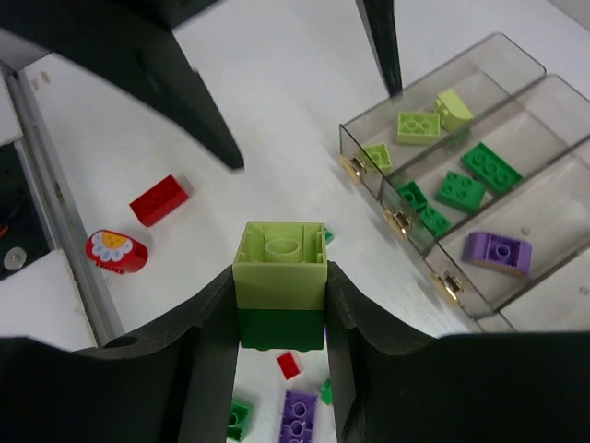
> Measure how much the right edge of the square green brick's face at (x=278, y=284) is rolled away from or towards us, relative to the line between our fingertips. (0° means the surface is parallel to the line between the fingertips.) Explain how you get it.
Normal (right, down, forward): [-0.06, 0.46, -0.89]
Line between the fingertips: [1.00, -0.01, -0.01]
Result: Towards by 3 degrees
